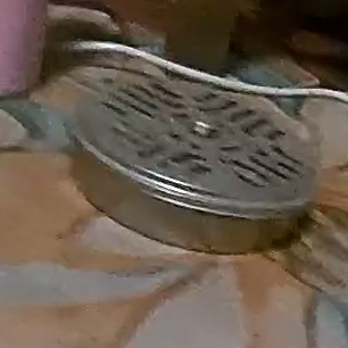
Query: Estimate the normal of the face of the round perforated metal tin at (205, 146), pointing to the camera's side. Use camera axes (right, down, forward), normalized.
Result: [0.24, -0.82, -0.52]
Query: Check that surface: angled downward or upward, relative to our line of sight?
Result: up
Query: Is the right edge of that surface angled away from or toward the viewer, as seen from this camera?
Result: away
